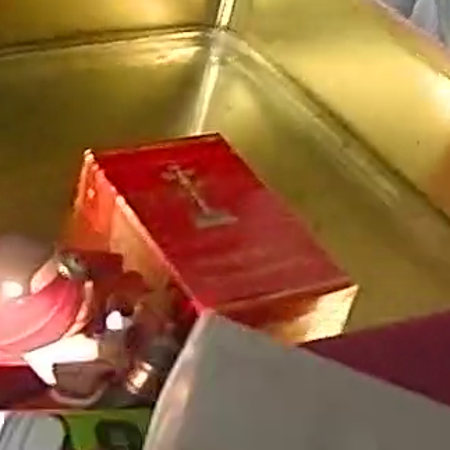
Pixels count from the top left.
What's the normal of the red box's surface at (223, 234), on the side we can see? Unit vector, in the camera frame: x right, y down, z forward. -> x=0.22, y=-0.78, z=-0.58
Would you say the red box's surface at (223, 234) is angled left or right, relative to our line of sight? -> right
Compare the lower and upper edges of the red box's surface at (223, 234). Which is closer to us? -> the lower edge
